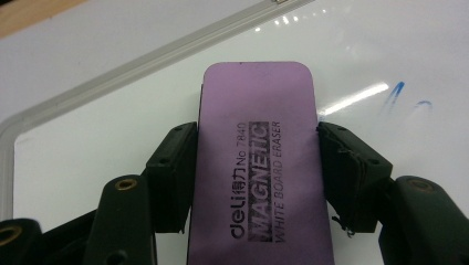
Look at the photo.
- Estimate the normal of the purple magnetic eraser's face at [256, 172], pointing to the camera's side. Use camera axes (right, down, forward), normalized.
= [-0.02, -0.42, -0.91]
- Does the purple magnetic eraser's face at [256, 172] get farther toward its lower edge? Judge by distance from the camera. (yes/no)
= no
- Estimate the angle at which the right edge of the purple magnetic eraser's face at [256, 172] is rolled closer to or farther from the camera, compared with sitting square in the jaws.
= 1 degree closer to the camera
